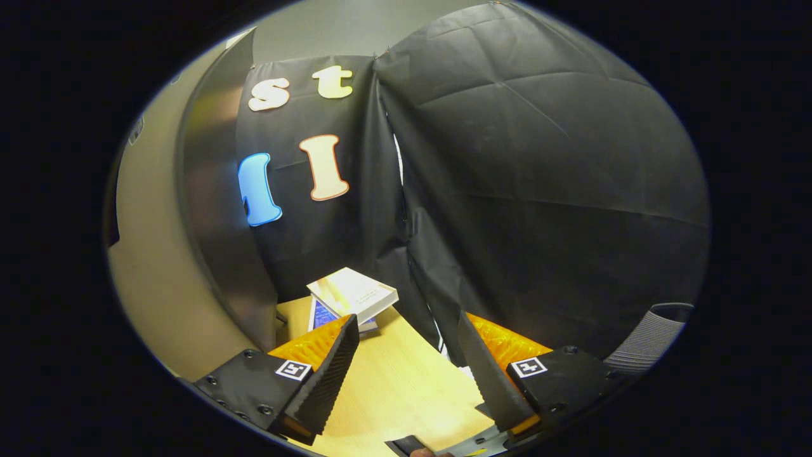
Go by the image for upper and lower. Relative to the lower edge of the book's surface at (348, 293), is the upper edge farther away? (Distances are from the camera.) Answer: Yes.
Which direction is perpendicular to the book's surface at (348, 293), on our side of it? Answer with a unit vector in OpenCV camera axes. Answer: (-0.15, -0.93, -0.34)
